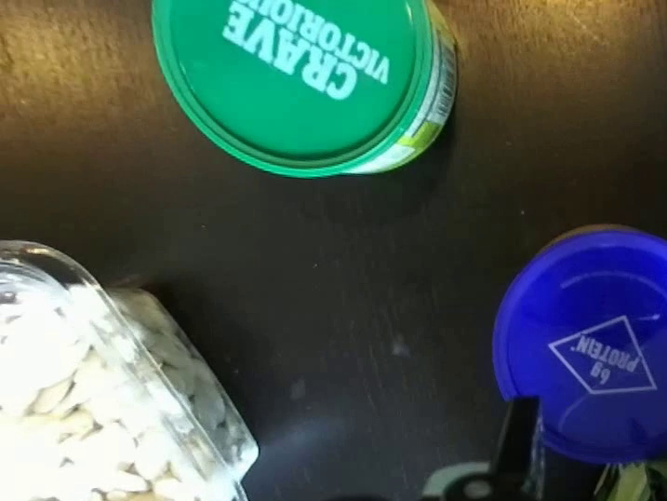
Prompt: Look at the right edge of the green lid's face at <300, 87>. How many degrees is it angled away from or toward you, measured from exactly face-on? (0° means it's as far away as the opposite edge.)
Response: toward me by 20°

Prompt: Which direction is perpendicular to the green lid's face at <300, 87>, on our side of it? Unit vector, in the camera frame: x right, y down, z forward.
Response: [-0.30, 0.10, -0.95]

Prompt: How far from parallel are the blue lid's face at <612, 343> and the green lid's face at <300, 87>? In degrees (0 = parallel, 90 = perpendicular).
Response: 2°

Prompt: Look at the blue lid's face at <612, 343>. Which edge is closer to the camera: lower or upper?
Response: the upper edge

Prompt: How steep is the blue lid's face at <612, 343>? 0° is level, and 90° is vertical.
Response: 1°

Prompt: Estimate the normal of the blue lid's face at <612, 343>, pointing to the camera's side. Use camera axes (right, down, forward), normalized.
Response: [-0.34, 0.09, -0.94]

